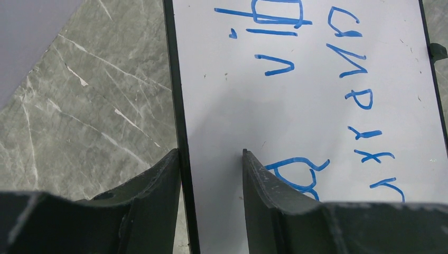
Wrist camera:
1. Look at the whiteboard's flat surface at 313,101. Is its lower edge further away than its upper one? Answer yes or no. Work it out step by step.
Normal (right, down, forward): (0.34, -0.12, -0.93)
Result: No.
